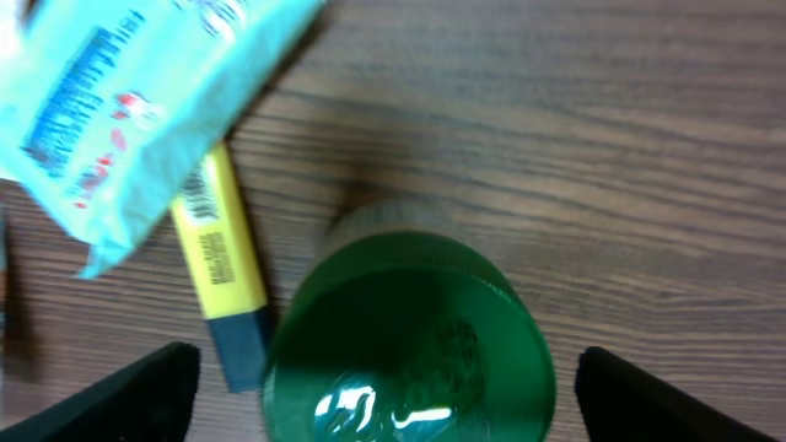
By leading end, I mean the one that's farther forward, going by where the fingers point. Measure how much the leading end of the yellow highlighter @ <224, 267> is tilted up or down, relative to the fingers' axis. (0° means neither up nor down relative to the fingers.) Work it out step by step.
Ends: upper <193, 147>; lower <256, 387>
Axis, lower to upper (right, down, forward): (-0.18, -0.97, -0.16)
Fingers: (0.00, -0.42, 0.91)
Result: Up by 75°
